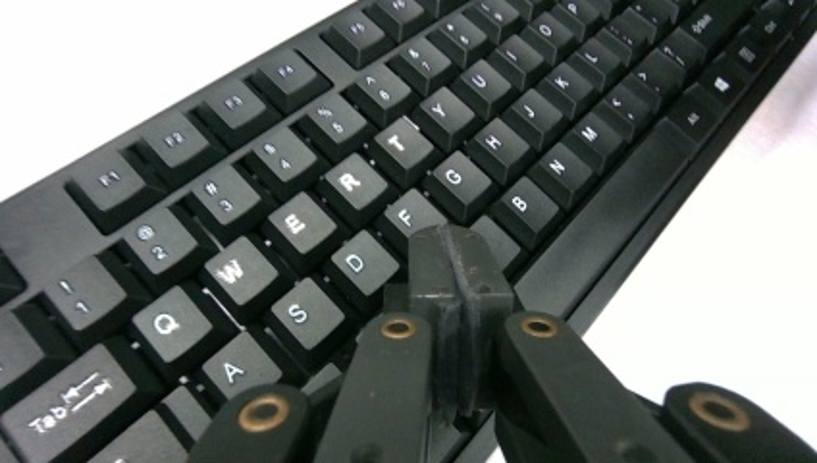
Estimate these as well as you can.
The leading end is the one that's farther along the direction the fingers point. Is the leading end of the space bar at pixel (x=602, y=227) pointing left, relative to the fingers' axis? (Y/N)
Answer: N
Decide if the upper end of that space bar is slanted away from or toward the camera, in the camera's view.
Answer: away
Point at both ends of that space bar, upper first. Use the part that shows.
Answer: (x=685, y=131) and (x=529, y=311)
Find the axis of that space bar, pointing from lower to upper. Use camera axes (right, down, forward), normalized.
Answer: x=0.70, y=-0.62, z=0.35
